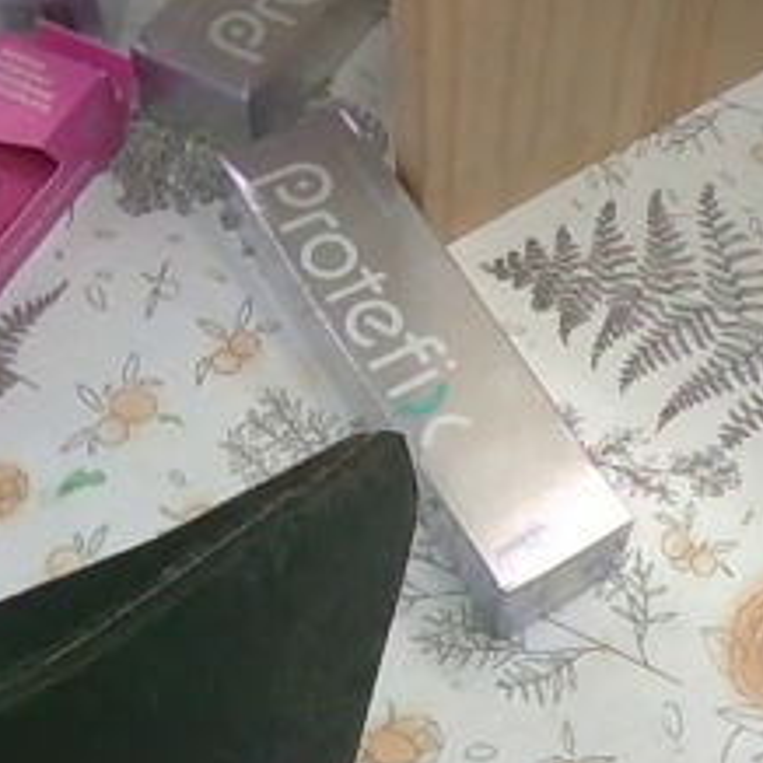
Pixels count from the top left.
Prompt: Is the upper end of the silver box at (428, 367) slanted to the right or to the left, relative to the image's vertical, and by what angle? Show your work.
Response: Ends: upper (268, 134); lower (583, 590)
Result: 35° left.

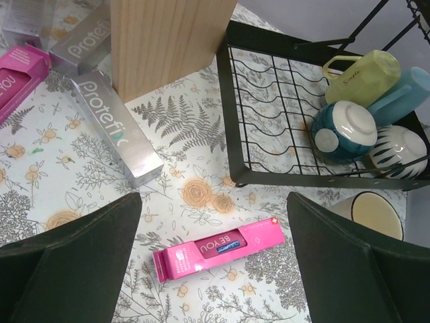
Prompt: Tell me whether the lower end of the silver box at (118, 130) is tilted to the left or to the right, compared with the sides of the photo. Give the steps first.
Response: Ends: lower (151, 179); upper (80, 74)
Result: Right.

